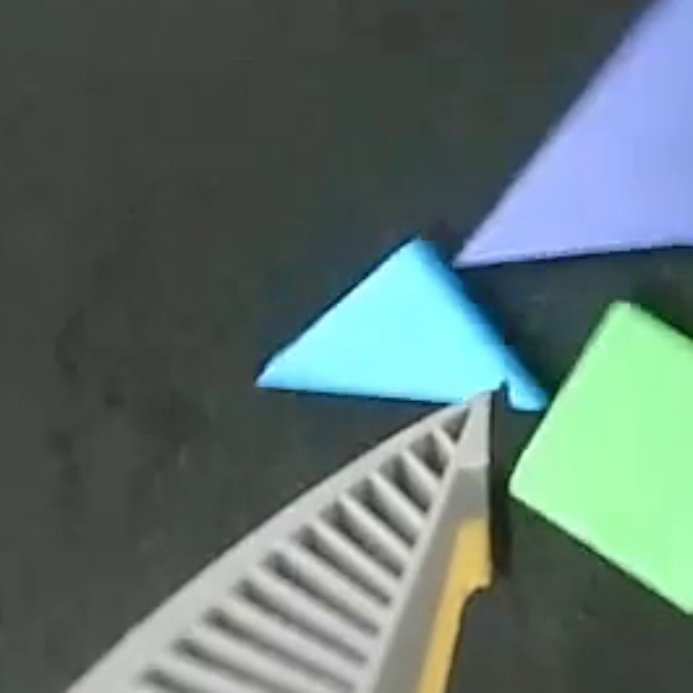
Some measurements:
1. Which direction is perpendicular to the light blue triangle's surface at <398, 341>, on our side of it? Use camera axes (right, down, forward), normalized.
x=-0.35, y=0.11, z=-0.93
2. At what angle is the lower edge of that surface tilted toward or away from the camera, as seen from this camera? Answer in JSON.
{"direction": "away", "degrees": 6}
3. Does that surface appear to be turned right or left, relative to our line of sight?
left
